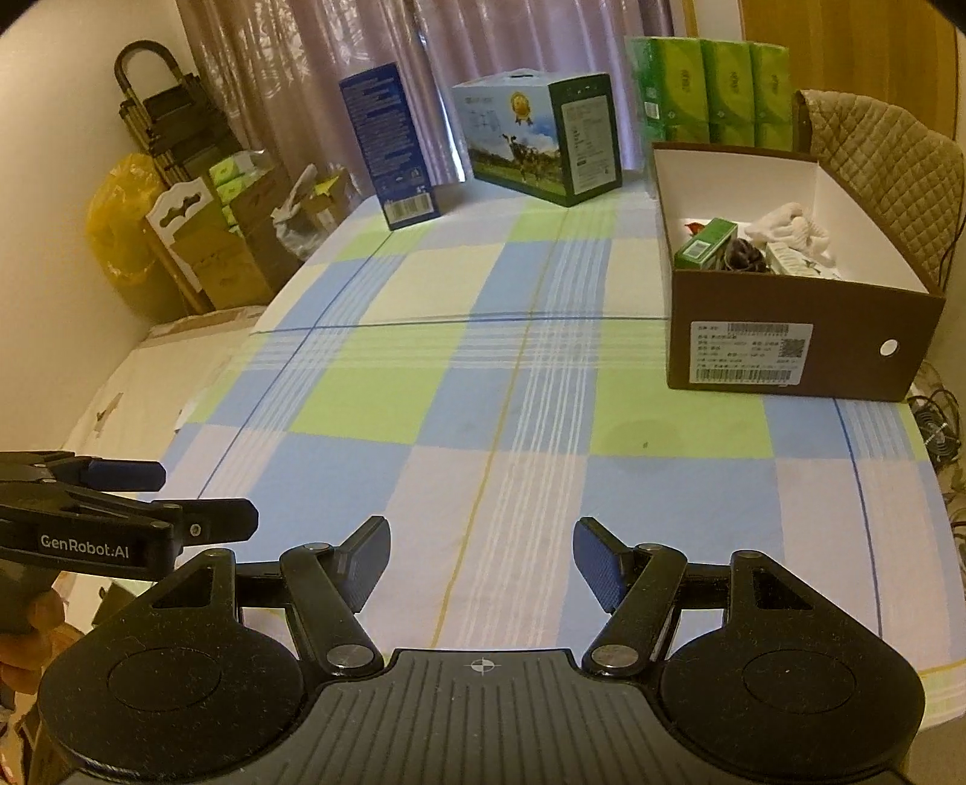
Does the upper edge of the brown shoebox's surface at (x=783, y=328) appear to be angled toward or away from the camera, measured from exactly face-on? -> toward
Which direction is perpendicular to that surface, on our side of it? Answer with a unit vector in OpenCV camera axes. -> (-0.26, 0.71, -0.65)
